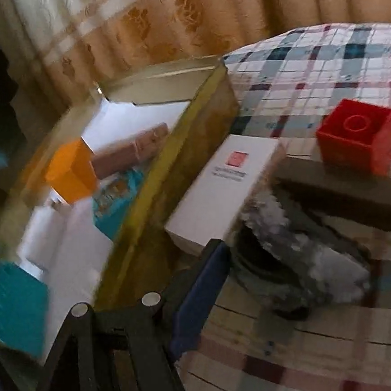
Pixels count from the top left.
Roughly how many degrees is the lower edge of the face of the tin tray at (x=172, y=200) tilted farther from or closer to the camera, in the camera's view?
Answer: Farther from the camera by 6 degrees
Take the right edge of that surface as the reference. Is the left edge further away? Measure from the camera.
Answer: No
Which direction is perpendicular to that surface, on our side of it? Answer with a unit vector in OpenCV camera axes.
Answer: [0.82, 0.05, -0.56]
